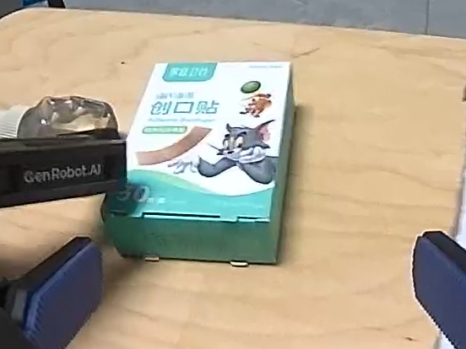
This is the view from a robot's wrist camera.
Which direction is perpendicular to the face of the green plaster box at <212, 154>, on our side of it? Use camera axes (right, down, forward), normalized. x=-0.13, y=-0.67, z=-0.73
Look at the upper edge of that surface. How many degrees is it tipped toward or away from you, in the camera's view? away by 45 degrees
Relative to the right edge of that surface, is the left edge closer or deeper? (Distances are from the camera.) deeper
